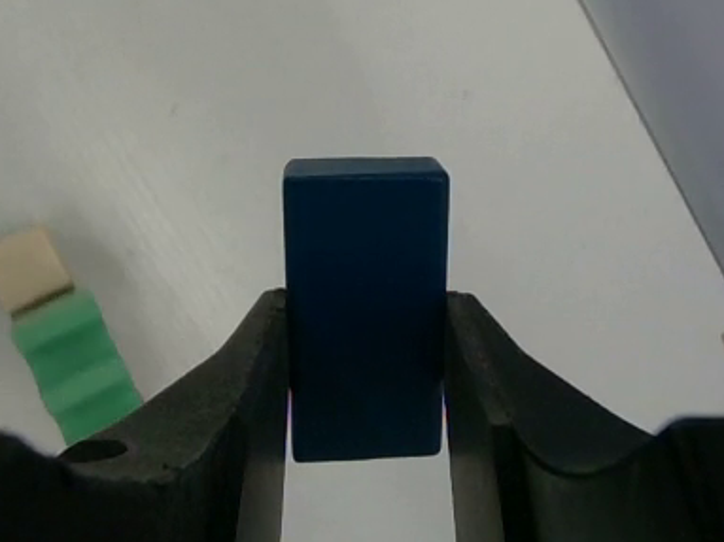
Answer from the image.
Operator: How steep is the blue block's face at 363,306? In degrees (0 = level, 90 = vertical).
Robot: 25 degrees
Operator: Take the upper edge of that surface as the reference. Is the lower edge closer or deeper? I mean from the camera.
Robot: Deeper
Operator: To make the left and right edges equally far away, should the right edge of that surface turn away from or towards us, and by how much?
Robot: Turn it 5 degrees towards us
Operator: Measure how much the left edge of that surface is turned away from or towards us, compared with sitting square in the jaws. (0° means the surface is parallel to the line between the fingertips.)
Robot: 6 degrees towards
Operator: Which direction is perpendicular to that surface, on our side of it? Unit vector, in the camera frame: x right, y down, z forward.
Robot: (0.08, 0.35, -0.94)
